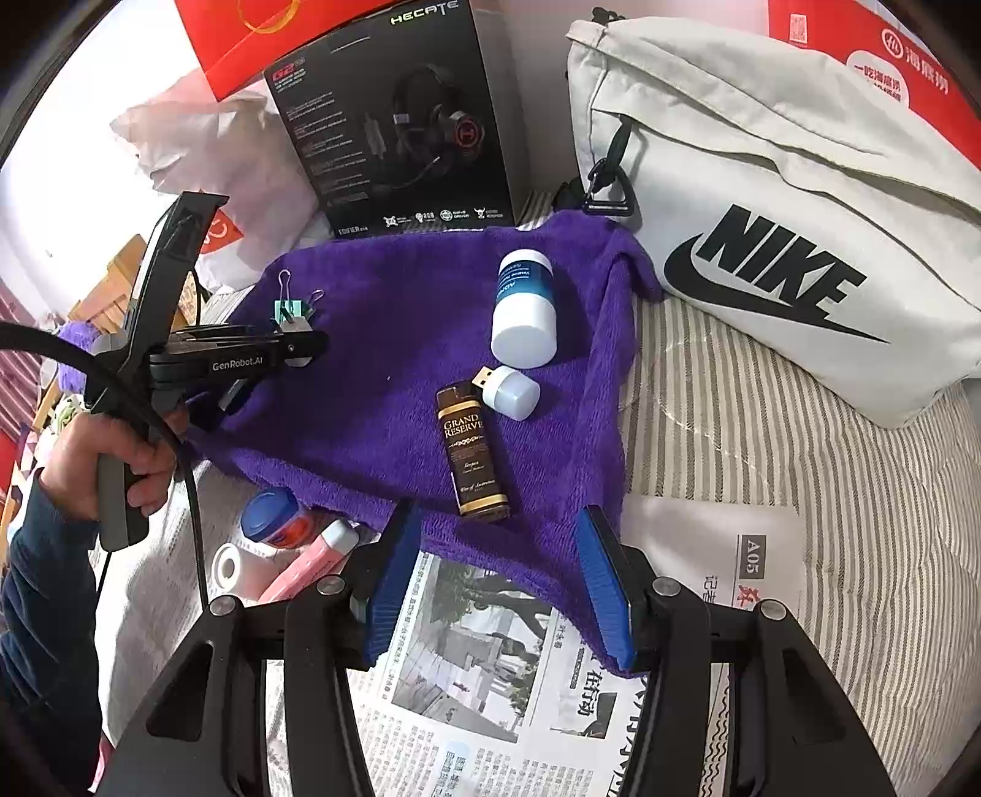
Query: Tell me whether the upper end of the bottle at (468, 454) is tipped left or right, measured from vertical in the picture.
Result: Left.
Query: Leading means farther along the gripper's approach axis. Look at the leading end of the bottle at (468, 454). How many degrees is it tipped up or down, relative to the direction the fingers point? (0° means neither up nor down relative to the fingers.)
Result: Up by 39 degrees.
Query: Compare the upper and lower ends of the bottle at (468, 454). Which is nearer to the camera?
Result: Lower.
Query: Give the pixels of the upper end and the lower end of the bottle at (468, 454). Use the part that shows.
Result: (451, 384) and (487, 523)
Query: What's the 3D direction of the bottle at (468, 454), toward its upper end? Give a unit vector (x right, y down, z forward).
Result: [-0.25, -0.76, 0.61]
